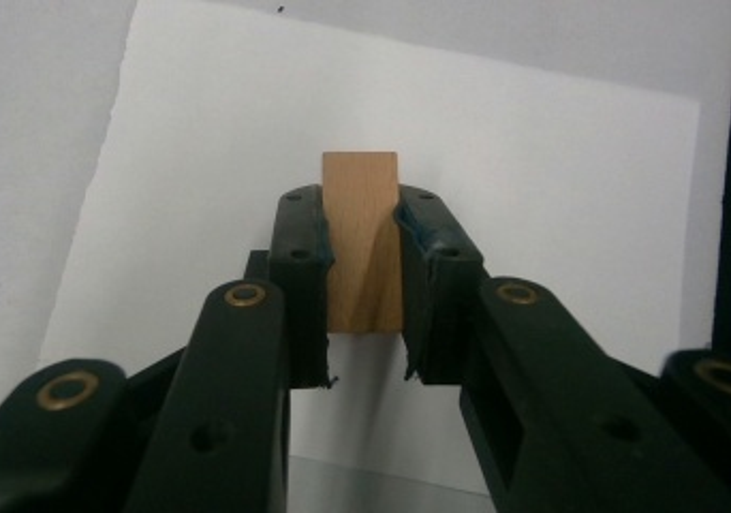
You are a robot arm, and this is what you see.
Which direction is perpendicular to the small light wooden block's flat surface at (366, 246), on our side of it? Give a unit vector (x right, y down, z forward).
(0.09, -0.03, -1.00)
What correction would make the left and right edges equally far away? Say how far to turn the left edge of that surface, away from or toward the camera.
turn it away from the camera by 5°
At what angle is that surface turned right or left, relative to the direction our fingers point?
right by 1°
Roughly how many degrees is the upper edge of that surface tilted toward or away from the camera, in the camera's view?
away from the camera by 3°
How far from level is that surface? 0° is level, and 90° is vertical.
7°
